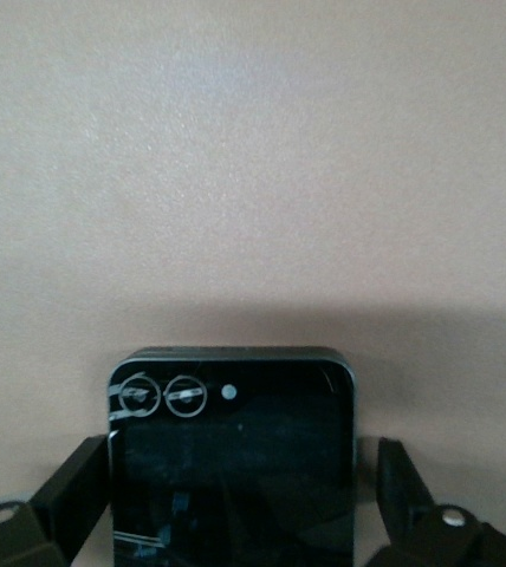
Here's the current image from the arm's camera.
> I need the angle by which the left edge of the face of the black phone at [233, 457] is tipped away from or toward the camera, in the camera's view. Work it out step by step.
Normal (right, down, forward): (-0.07, 0.05, -1.00)
Result: 7° away from the camera.
